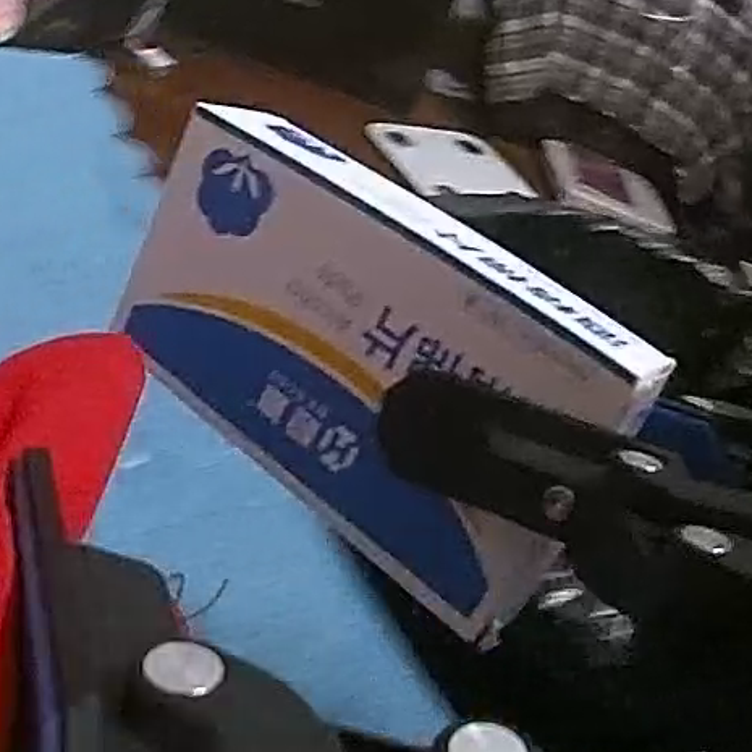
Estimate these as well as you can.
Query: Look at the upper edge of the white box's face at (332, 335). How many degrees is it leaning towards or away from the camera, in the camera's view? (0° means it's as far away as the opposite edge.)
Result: 7 degrees towards
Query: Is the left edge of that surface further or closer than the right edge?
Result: further
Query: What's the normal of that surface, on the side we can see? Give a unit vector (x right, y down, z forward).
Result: x=-0.37, y=0.15, z=-0.92
